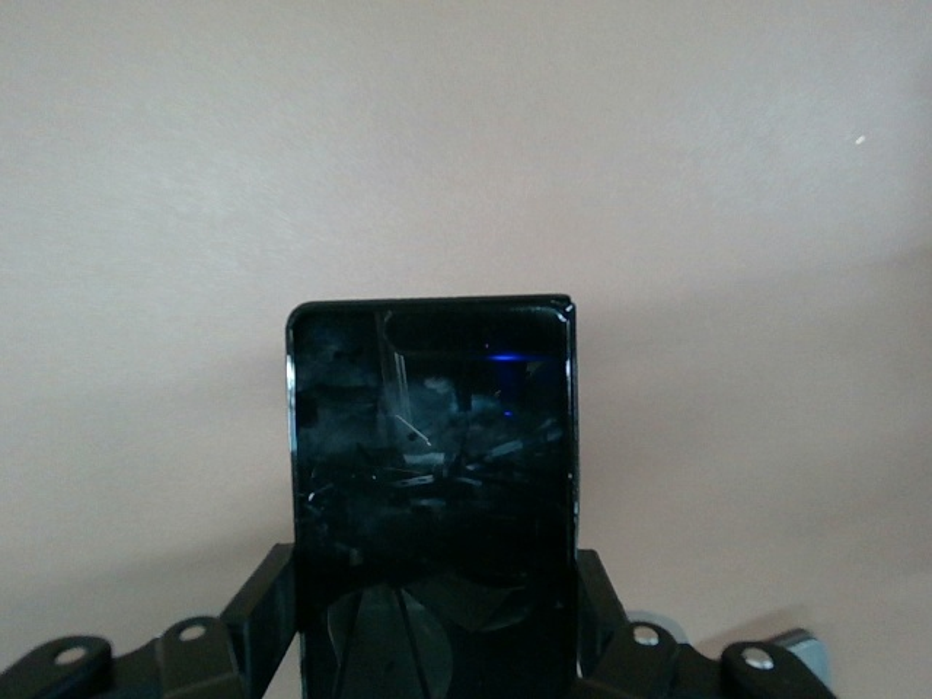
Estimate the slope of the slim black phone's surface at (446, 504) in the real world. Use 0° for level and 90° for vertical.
16 degrees.
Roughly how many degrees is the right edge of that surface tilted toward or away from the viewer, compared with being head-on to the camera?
Toward the viewer by 7 degrees.
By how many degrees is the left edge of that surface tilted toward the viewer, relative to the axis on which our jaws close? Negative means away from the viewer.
-4
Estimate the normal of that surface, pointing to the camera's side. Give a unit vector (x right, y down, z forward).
[-0.08, 0.03, -1.00]
